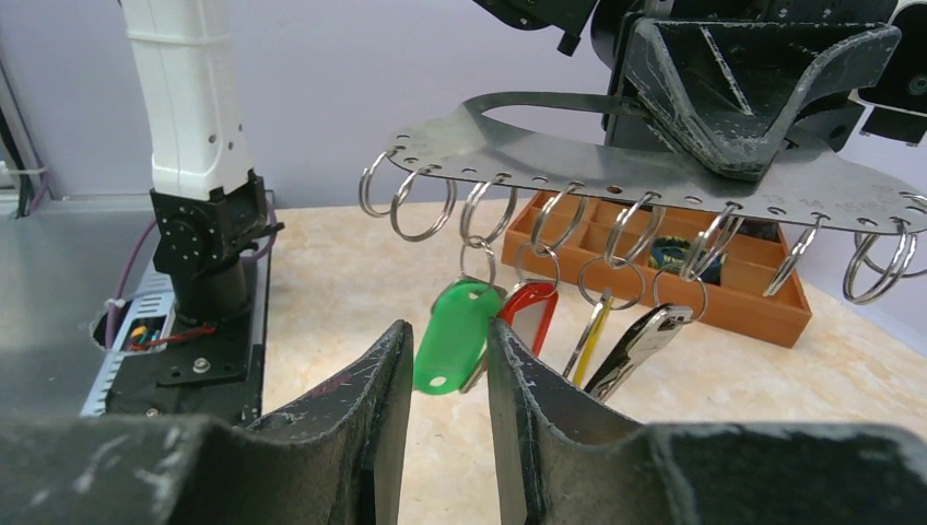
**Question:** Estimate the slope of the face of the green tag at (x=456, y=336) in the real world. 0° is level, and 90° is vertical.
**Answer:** 83 deg

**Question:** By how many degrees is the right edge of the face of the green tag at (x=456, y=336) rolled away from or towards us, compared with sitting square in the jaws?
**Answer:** away from us by 5 deg

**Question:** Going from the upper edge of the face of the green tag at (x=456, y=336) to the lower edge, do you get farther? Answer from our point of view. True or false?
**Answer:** true

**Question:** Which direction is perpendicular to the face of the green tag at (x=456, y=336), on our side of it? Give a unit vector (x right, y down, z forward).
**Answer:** (0.10, 0.42, -0.90)

